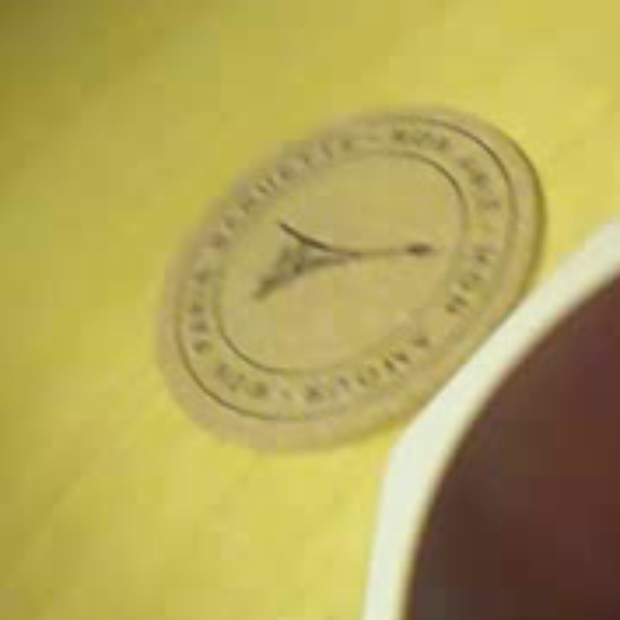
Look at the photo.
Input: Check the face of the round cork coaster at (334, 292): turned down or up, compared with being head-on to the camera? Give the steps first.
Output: Normal (right, down, forward): x=-0.48, y=-0.52, z=-0.71
Result: Up.
